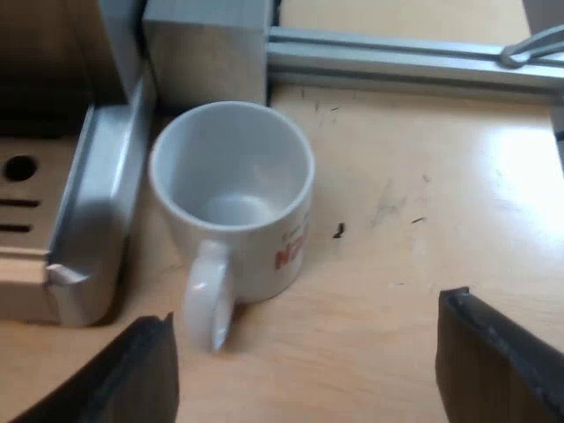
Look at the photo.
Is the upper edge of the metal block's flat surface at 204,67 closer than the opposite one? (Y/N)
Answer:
Y
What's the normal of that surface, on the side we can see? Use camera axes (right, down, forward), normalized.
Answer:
(-0.02, 0.85, -0.52)
